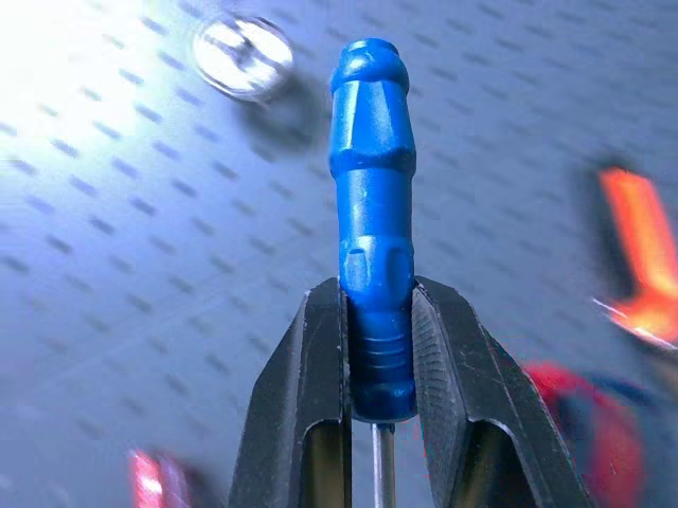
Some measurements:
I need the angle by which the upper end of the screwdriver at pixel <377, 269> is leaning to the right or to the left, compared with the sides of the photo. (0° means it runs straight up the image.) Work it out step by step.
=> Ends: upper <367, 38>; lower <387, 507>
Result: 3° to the left.
